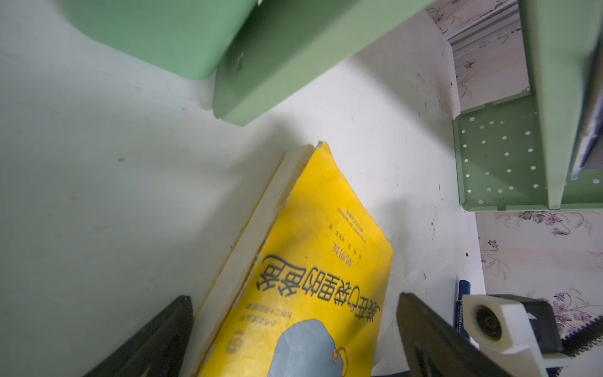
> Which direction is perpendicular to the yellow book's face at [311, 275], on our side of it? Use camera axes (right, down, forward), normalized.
(0.69, -0.10, -0.72)
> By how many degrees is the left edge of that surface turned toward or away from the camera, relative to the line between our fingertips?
Toward by 42°.
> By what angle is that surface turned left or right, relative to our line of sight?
Right by 47°.
